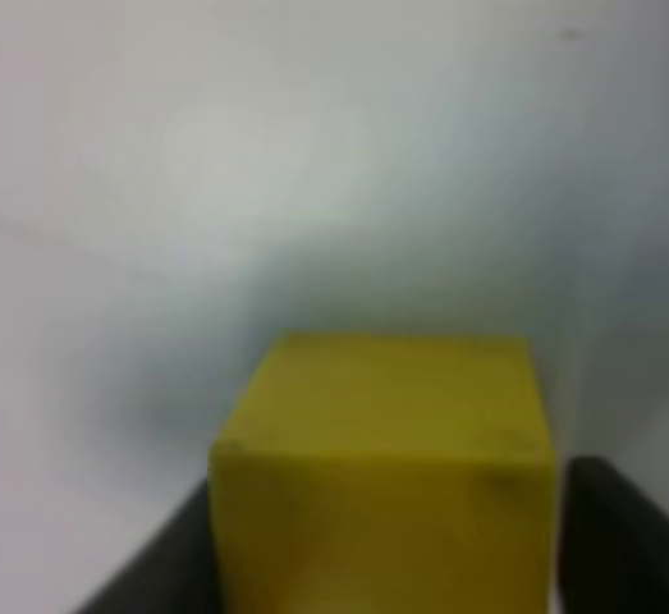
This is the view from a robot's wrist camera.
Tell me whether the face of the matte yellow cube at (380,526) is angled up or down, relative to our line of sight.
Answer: down
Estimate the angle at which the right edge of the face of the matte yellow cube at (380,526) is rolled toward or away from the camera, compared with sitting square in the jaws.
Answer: 7 deg toward
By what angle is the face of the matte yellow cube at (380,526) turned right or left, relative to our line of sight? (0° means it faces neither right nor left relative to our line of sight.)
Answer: 5 deg left
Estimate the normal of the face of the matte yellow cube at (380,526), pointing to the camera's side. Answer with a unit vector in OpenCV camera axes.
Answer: [-0.13, 0.27, -0.95]
